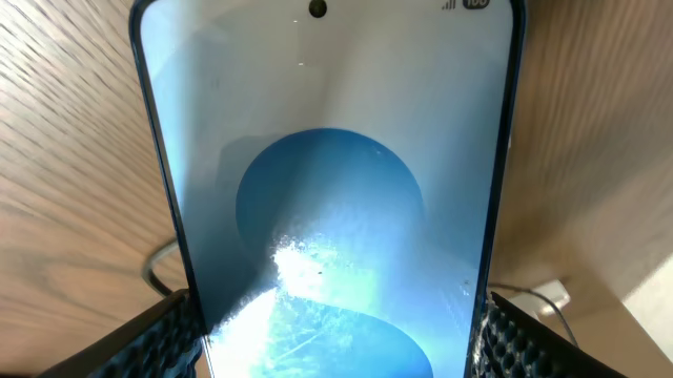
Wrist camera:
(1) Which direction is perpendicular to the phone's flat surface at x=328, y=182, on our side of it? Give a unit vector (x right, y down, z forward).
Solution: (-0.04, 0.36, -0.93)
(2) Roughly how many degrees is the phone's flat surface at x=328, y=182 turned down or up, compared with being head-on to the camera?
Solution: 20 degrees down
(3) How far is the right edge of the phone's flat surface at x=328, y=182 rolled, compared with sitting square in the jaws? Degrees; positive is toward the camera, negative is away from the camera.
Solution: 2
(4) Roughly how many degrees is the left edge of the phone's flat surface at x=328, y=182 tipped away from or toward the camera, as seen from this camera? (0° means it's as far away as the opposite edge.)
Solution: 4 degrees away
